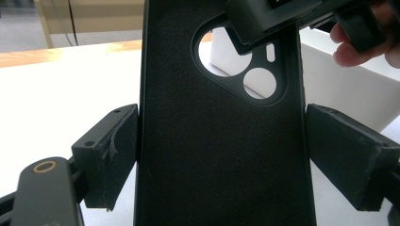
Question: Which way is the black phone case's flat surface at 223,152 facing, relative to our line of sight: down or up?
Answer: Up

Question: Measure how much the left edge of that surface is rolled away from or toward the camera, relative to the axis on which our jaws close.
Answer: 2° toward

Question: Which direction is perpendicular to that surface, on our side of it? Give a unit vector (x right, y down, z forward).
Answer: (0.03, -0.33, -0.94)

